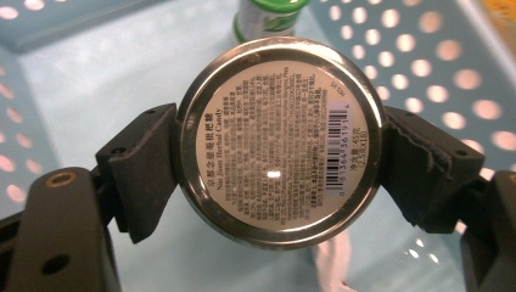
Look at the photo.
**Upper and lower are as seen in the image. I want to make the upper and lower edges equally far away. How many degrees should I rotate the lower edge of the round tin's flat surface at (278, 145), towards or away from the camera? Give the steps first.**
Normal (right, down, forward): x=-0.02, y=0.12, z=-0.99
Result: turn it towards the camera by 7 deg

